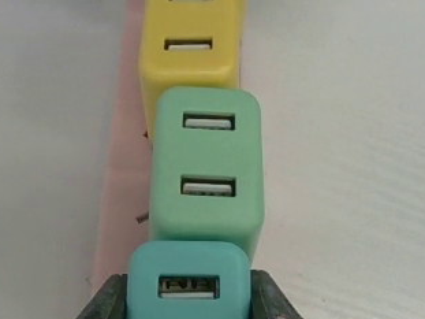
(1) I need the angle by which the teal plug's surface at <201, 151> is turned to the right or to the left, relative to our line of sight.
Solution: To the right by 2 deg
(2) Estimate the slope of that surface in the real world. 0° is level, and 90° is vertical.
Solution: 4 deg
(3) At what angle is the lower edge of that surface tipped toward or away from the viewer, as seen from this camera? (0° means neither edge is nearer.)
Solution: Toward the viewer by 32 deg
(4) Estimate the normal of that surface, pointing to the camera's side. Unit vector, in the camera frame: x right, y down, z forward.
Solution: x=0.05, y=-0.52, z=-0.85
